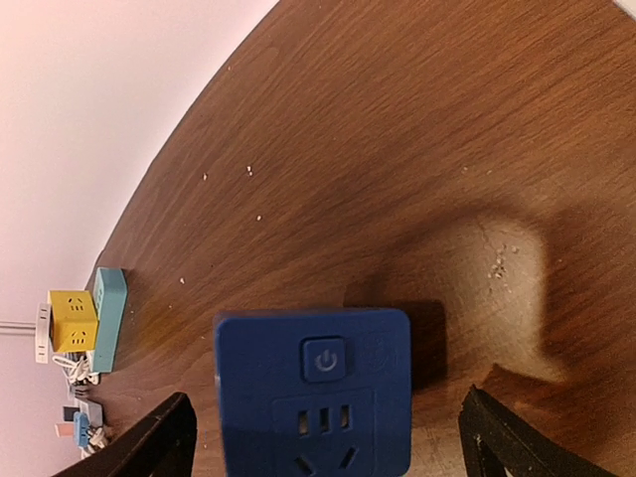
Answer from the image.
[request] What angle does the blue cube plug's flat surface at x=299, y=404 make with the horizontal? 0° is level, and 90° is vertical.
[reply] 53 deg.
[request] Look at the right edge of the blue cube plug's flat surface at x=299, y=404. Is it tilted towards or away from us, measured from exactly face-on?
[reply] Away from us.
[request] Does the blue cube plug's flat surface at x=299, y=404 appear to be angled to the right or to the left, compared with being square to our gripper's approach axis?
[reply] To the right.
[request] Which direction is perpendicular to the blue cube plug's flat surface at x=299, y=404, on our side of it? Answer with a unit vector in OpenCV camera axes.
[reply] x=0.22, y=-0.22, z=-0.95
